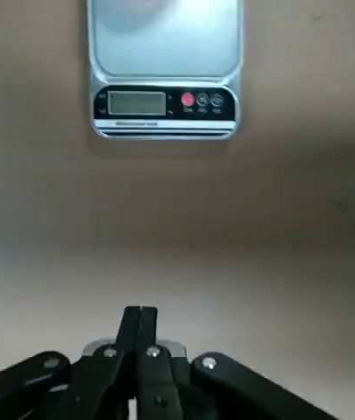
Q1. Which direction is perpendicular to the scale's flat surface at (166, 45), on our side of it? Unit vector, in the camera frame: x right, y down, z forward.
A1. [0.15, 0.08, -0.98]

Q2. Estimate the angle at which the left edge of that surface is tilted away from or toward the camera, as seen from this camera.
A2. 7° toward.

